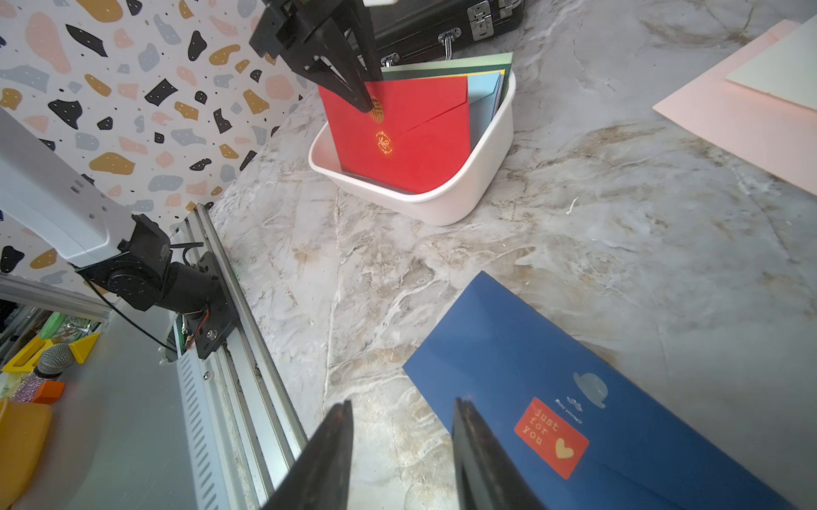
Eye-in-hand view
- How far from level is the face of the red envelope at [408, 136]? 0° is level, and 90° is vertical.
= 64°
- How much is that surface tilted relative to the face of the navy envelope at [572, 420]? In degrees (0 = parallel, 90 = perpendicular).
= 64°
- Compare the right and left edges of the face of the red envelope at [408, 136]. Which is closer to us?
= the right edge
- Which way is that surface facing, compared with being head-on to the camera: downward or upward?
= downward
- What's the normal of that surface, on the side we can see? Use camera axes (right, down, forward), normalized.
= (-0.59, 0.58, -0.56)
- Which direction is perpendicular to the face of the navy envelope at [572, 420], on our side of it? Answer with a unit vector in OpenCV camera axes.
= (-0.44, -0.45, -0.78)
